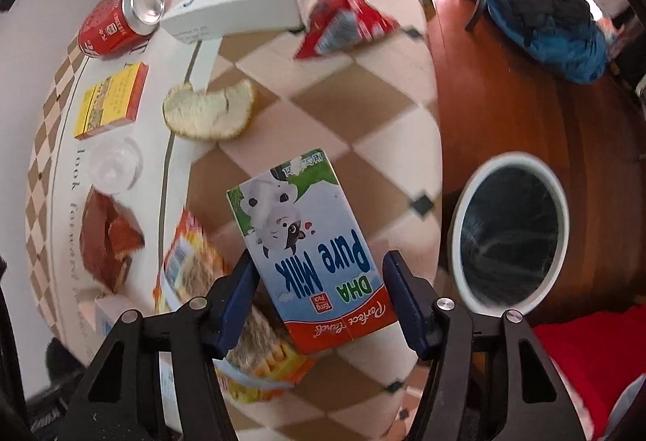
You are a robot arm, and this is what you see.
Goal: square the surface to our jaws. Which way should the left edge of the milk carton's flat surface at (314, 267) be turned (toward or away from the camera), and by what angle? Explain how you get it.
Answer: Normal (right, down, forward): x=-0.03, y=0.03, z=-1.00
Line between the fingertips: x=1.00, y=0.00, z=0.01
Result: turn it toward the camera by 2 degrees
